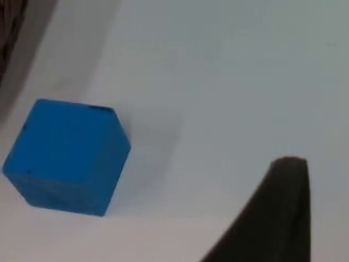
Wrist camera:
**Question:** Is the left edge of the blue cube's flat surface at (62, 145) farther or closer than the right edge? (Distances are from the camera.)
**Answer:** farther

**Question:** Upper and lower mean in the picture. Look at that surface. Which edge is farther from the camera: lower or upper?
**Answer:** upper

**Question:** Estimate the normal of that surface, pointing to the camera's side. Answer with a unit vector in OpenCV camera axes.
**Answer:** x=-0.21, y=-0.48, z=-0.85

